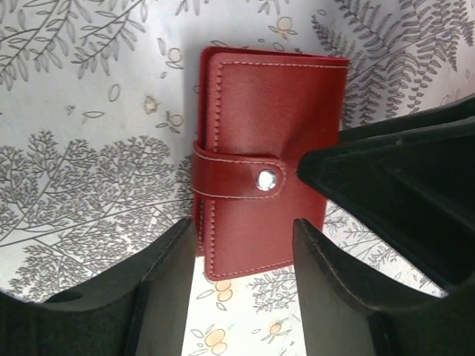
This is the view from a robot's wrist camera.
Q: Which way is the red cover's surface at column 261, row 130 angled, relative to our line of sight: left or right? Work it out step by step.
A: Normal (right, down, forward): [0.39, 0.35, -0.85]
Result: Right.
